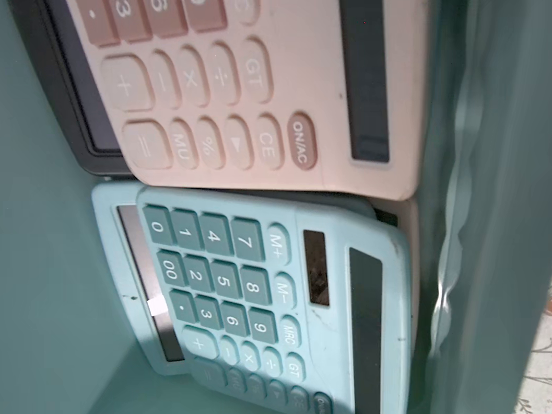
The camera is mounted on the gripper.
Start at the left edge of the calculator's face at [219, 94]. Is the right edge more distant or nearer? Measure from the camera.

Nearer

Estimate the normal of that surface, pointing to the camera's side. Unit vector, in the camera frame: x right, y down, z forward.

x=-0.56, y=0.27, z=-0.78

